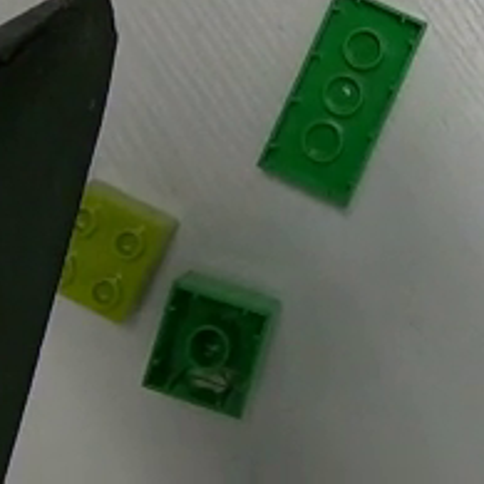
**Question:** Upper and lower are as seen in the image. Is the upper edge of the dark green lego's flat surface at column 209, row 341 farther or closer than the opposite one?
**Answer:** Closer.

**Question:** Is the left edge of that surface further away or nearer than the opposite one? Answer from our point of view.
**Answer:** Further away.

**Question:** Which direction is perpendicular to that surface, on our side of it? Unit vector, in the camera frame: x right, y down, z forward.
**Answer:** (-0.18, 0.13, -0.97)

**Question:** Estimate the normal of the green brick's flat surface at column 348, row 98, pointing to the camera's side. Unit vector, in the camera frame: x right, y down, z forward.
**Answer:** (-0.24, 0.12, -0.96)

